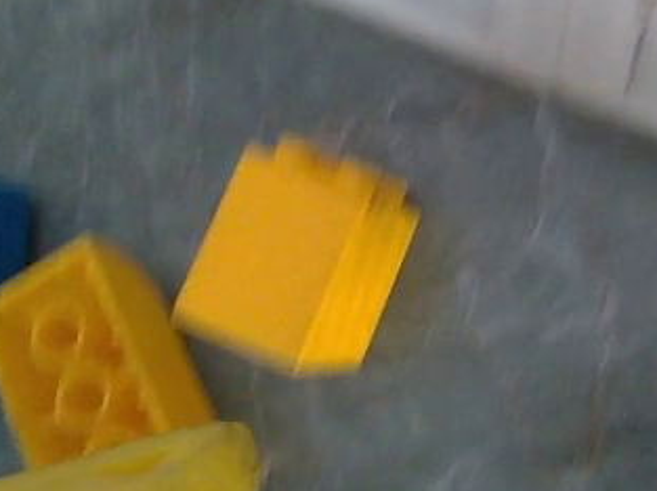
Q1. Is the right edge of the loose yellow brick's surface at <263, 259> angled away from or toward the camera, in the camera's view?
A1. toward

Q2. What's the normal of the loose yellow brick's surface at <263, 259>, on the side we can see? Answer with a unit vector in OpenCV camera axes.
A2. [-0.43, -0.12, -0.89]

